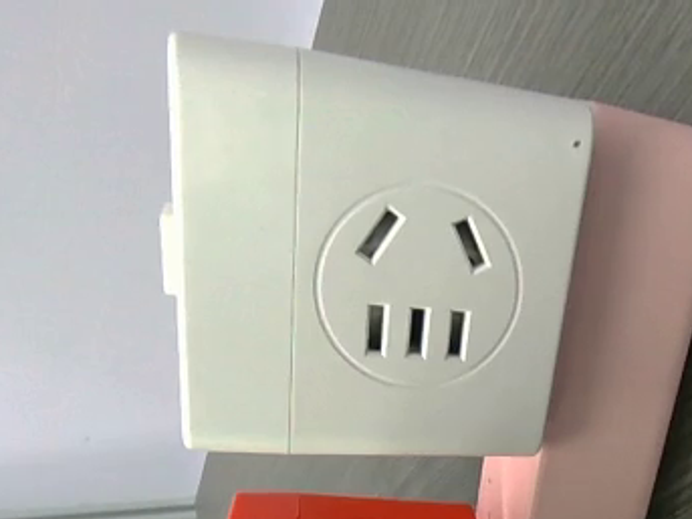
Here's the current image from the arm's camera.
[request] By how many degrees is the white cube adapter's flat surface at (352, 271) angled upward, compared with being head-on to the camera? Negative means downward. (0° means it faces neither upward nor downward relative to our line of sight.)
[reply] -12
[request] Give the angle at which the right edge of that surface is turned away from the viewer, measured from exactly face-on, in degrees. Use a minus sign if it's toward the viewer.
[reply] -3
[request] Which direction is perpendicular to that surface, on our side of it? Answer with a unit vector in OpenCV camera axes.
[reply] [-0.05, 0.19, -0.98]
